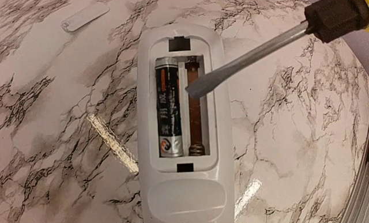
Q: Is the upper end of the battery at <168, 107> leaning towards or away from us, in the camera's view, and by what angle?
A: Away from us by 13 degrees
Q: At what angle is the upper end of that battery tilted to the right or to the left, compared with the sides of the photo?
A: To the left by 3 degrees
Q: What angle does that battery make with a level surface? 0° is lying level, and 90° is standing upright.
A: 9 degrees
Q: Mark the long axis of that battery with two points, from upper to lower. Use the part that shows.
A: <166, 57> and <171, 157>
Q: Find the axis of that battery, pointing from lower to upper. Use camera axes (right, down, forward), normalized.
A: [-0.06, -0.98, 0.18]
